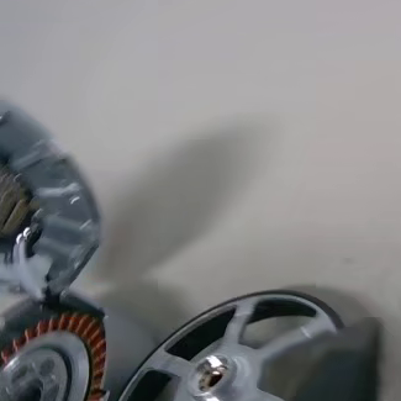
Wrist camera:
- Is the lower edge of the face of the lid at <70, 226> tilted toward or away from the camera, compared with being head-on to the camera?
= away from the camera
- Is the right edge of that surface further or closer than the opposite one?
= closer
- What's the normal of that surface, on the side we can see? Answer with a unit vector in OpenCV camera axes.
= [-0.30, 0.42, -0.85]
